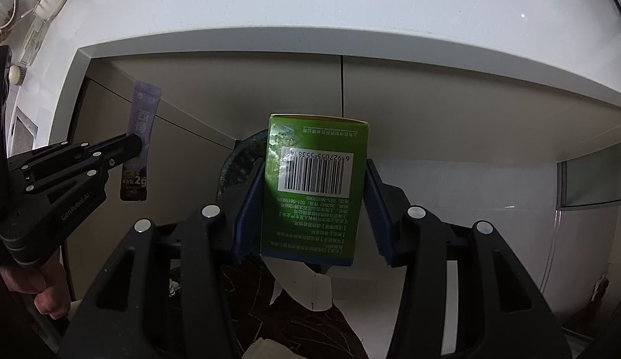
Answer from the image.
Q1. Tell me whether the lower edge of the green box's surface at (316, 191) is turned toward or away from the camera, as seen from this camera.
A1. Away.

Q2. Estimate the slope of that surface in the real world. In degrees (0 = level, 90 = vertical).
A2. 11°.

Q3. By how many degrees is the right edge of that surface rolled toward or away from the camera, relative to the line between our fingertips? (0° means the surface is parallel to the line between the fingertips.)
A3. 4° toward.

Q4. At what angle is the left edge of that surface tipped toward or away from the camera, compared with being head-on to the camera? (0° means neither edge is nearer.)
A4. 4° away.

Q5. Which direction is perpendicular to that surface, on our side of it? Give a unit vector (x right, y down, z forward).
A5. [-0.09, 0.16, -0.98]

